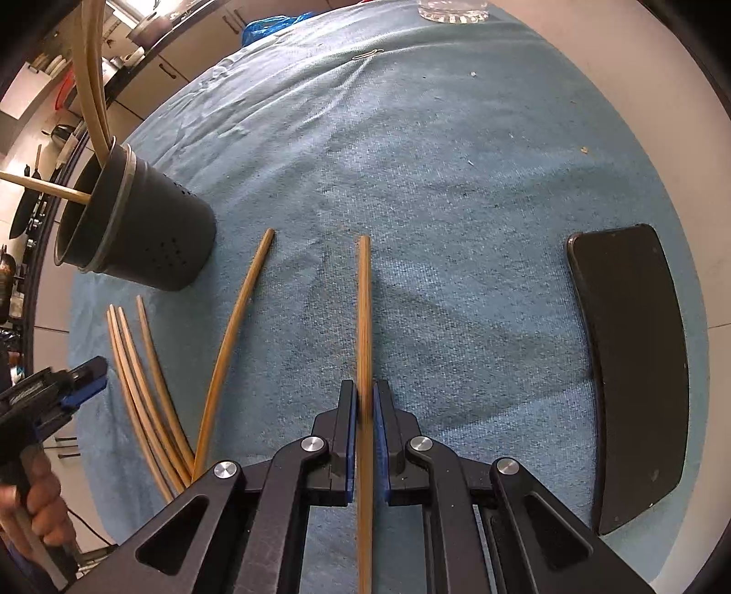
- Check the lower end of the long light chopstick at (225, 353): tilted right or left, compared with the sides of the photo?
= left
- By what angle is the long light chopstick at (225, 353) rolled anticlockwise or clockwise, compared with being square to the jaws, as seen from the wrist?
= 18 deg clockwise
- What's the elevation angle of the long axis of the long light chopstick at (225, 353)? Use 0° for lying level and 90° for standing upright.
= 6 deg
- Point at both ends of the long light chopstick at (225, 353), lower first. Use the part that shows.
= (196, 481) and (271, 228)
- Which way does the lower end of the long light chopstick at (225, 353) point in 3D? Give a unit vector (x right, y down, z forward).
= (-0.29, 0.93, -0.23)
